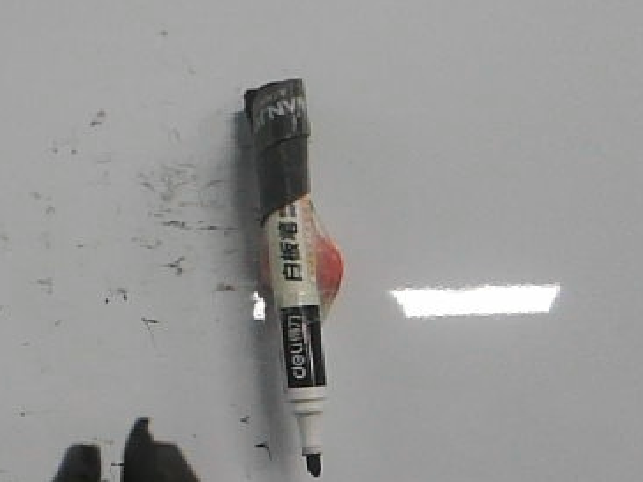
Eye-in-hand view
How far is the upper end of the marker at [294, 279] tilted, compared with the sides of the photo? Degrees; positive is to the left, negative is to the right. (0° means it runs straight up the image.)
6

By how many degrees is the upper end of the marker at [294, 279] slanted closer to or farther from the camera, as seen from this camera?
farther from the camera by 6 degrees

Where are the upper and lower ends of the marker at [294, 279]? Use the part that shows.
[272, 82] and [316, 475]

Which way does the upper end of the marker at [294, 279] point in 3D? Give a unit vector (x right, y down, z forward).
[-0.12, -0.98, 0.14]

